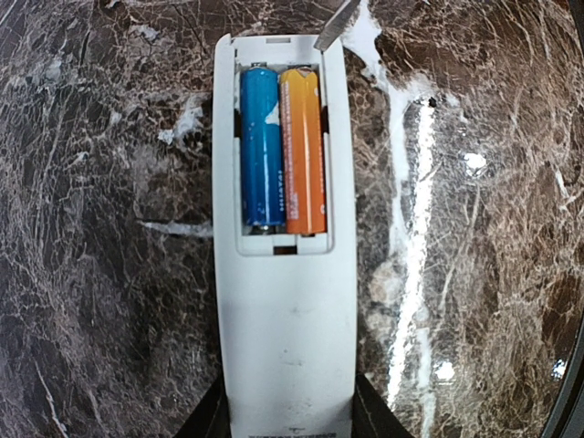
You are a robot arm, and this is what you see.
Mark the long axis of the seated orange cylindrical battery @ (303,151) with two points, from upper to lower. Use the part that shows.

(297,68) and (307,234)

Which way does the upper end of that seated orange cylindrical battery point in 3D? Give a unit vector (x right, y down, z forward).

x=-0.05, y=-1.00, z=0.00

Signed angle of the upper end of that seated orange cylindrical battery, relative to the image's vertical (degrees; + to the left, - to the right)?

4

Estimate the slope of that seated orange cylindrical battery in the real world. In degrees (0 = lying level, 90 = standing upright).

0 degrees

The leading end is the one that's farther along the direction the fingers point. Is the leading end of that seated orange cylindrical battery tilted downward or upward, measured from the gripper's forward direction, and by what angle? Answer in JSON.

{"direction": "up", "degrees": 66}

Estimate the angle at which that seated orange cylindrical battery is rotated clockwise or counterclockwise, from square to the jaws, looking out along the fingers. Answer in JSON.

{"direction": "CCW", "degrees": 2}

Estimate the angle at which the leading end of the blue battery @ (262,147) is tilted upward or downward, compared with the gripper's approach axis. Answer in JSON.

{"direction": "up", "degrees": 66}

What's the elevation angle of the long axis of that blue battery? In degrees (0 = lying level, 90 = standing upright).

0 degrees

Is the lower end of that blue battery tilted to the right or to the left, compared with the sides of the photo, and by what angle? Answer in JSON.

{"direction": "right", "degrees": 3}

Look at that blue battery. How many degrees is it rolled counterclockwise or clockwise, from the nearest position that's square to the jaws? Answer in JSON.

{"direction": "CCW", "degrees": 3}

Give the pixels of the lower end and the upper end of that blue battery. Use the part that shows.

(267,228) and (258,67)

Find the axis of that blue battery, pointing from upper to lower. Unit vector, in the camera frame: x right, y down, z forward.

x=0.06, y=1.00, z=0.00

